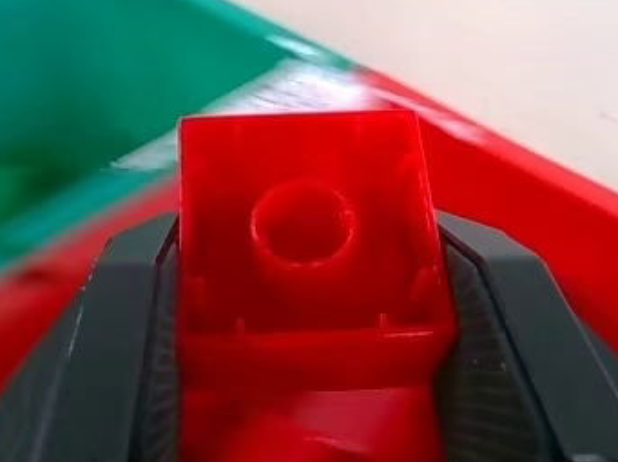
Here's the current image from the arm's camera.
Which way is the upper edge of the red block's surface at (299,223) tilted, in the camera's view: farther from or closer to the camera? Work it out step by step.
Normal (right, down, forward): x=-0.01, y=-0.38, z=-0.93
Result: Farther from the camera.
